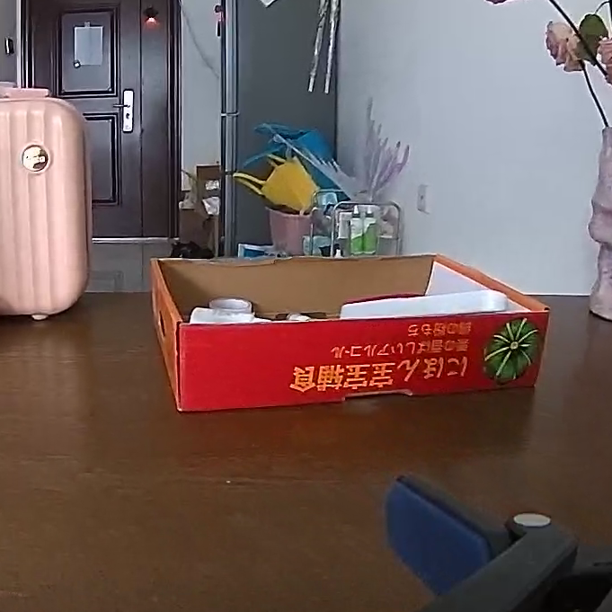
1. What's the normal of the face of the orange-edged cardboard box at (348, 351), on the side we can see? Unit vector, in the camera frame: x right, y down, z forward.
x=0.29, y=0.34, z=-0.90
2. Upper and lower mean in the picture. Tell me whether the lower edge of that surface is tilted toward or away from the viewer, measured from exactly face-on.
away from the viewer
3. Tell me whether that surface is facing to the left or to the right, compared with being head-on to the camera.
to the right
